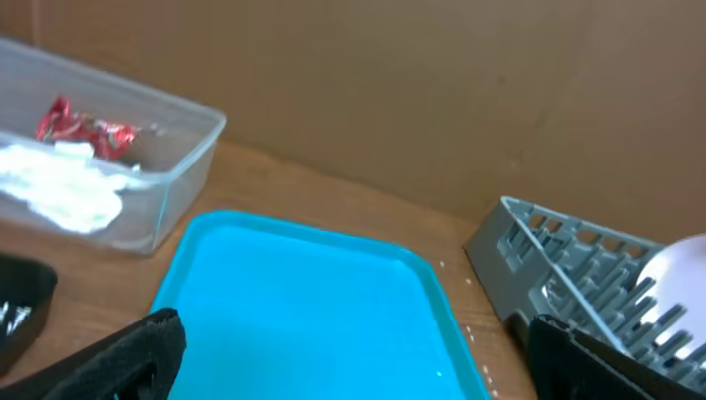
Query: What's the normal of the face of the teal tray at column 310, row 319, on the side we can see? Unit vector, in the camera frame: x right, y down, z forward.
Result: (0.33, -0.82, -0.46)
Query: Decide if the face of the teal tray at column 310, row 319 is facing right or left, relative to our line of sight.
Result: right
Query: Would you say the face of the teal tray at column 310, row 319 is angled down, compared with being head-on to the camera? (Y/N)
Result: N
